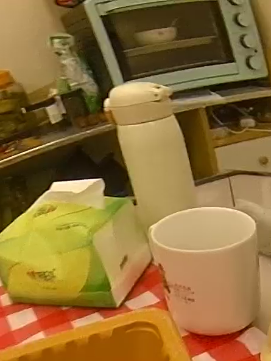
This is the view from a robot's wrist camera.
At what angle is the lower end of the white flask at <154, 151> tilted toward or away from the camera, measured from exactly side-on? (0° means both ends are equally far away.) 10° away
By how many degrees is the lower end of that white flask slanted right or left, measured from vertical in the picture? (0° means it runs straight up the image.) 16° right
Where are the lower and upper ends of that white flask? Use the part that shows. <173, 223> and <132, 81>
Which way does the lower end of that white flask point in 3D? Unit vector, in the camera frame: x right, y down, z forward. [0.24, 0.95, 0.22]
